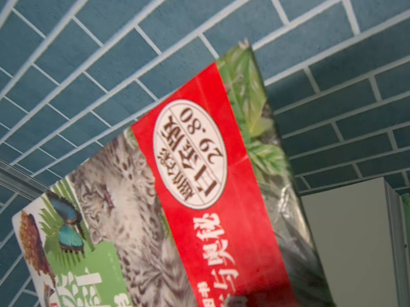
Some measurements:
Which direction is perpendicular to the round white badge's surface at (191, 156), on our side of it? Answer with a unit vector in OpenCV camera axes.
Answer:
(-0.73, 0.10, -0.68)
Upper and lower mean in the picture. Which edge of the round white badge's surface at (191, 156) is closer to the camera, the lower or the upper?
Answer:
upper
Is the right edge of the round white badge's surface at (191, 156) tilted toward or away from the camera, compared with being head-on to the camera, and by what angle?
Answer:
toward by 50°
